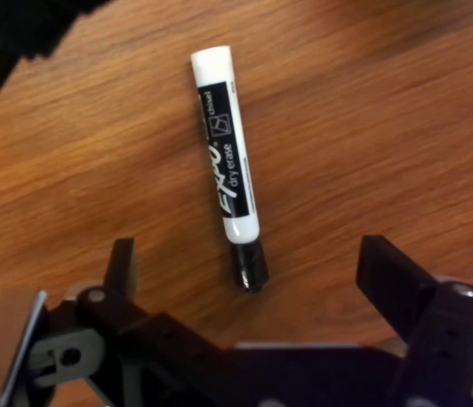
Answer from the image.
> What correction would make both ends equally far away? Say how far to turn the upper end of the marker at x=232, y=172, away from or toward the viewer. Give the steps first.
Ends: upper x=210, y=47; lower x=253, y=293
Axis, lower to upper (right, down, forward): x=-0.17, y=-0.95, z=-0.26
Result: turn it 12° away from the viewer
